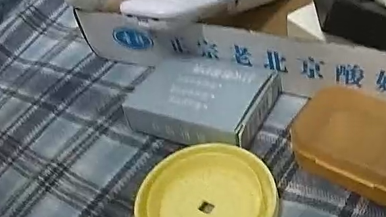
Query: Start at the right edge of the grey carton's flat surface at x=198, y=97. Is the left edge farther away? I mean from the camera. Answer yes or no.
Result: Yes.
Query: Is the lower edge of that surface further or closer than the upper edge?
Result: Closer.
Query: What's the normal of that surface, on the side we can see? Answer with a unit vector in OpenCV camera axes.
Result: (-0.23, -0.71, -0.66)
